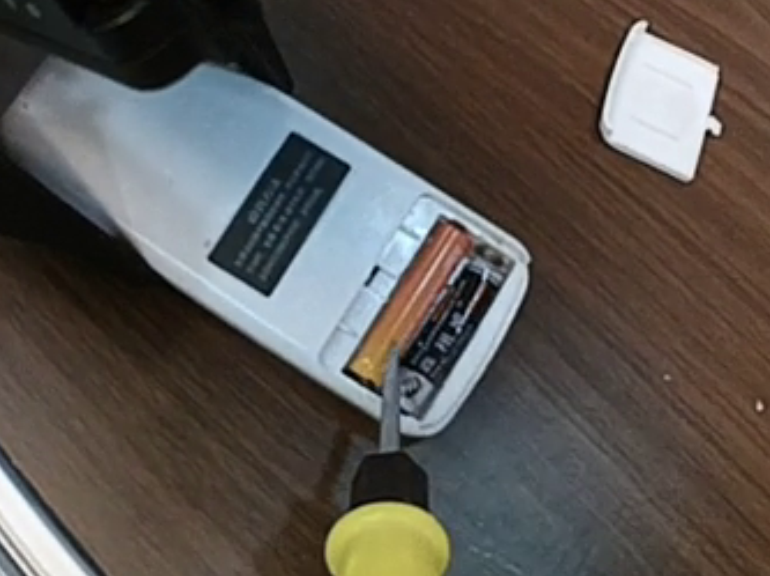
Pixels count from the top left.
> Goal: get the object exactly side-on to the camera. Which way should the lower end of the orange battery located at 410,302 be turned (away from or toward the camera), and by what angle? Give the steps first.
Ends: lower 359,378; upper 461,226
Axis, upper to lower (right, down, forward): (-0.55, 0.81, -0.21)
Result: turn it away from the camera by 12 deg
